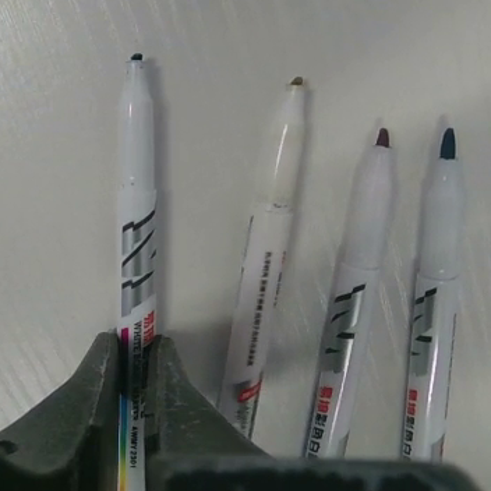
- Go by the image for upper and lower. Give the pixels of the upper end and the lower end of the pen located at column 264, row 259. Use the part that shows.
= column 296, row 76 and column 233, row 434
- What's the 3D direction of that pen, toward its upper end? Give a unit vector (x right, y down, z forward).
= x=0.15, y=-0.96, z=-0.22
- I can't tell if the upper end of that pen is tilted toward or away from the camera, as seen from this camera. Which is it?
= toward
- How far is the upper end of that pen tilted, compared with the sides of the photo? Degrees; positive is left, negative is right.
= -10
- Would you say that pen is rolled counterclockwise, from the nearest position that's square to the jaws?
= no
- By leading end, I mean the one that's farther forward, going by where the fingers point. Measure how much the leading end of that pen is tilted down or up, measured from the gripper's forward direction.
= up by 58°
